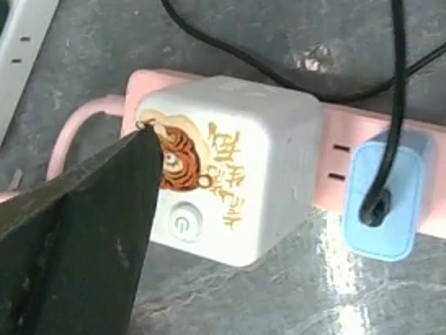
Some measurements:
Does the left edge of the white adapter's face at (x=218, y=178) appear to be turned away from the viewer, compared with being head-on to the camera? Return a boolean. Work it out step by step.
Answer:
Normal (right, down, forward): x=-0.47, y=0.23, z=-0.85
Result: True
